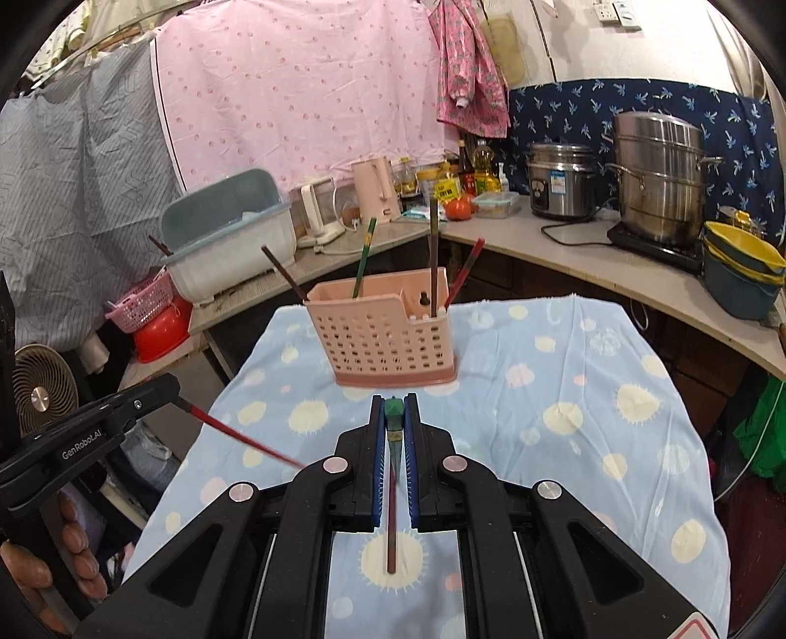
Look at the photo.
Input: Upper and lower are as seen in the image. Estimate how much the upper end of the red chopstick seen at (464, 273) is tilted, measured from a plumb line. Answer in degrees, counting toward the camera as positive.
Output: 18
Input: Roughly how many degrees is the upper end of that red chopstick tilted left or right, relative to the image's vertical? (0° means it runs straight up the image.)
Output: Right by 28°.
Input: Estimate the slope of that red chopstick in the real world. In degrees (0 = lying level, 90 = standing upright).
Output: 58°.
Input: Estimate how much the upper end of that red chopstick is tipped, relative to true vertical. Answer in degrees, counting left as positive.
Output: -28
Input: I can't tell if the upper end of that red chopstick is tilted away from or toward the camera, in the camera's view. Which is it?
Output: Toward.
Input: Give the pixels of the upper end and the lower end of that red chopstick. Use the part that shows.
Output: (482, 238) and (445, 308)
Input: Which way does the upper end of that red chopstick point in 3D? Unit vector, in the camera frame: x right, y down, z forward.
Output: (0.21, -0.59, -0.78)
